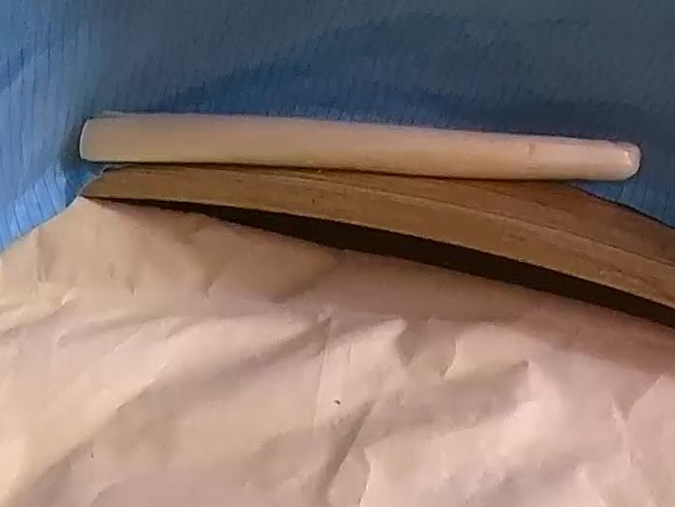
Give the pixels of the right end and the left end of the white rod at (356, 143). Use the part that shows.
(634, 186) and (78, 151)
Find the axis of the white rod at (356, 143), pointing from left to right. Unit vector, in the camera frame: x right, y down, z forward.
(1.00, 0.09, 0.02)
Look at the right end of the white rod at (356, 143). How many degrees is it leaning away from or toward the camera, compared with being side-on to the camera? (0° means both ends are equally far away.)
2 degrees away.
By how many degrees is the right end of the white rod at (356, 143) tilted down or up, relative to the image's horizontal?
4 degrees down.
